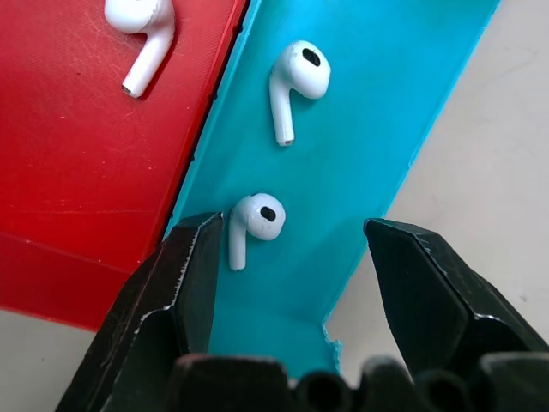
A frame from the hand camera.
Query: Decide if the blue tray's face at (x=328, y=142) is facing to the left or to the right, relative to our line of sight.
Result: right
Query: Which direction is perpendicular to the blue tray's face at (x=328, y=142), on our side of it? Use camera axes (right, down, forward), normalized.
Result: (0.15, 0.28, -0.95)
